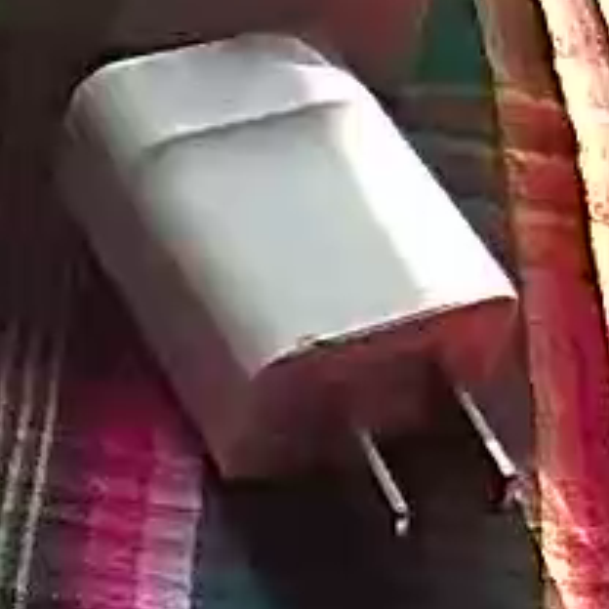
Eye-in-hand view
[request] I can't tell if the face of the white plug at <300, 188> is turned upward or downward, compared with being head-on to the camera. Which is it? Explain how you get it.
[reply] Normal (right, down, forward): [0.25, -0.65, -0.72]
Result: up
